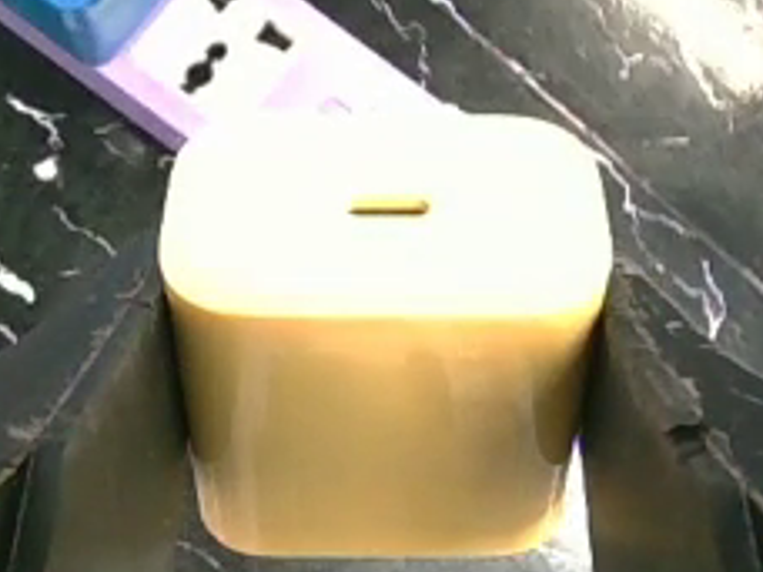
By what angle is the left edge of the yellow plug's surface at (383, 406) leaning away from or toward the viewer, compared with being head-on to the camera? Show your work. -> Normal (right, down, forward): [-0.02, 0.66, -0.75]
Result: 1° away from the viewer.
